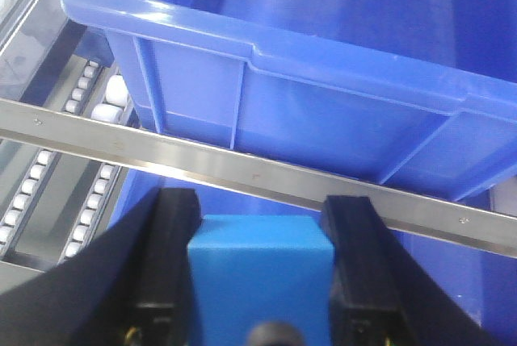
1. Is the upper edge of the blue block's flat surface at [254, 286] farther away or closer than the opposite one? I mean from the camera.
closer
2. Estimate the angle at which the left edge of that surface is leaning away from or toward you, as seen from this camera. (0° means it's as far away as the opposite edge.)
2° toward
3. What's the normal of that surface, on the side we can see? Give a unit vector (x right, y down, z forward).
x=0.04, y=0.26, z=-0.97
